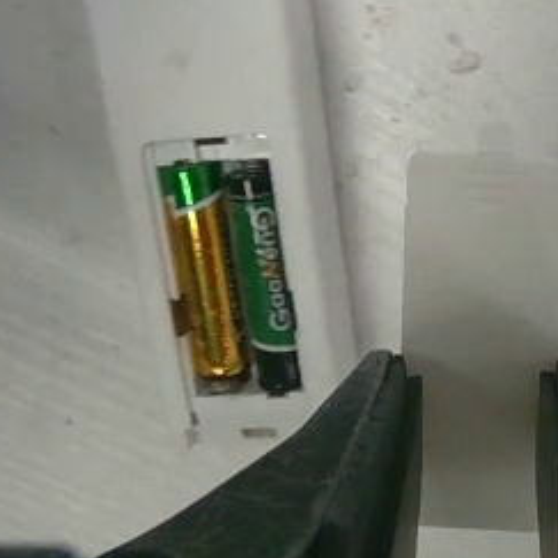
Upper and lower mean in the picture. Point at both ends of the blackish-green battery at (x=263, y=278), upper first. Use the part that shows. (x=246, y=160) and (x=280, y=395)
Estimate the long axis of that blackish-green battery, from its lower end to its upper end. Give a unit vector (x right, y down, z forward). [-0.13, -0.93, -0.34]
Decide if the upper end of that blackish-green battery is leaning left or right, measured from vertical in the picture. left
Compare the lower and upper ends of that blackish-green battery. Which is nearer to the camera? upper
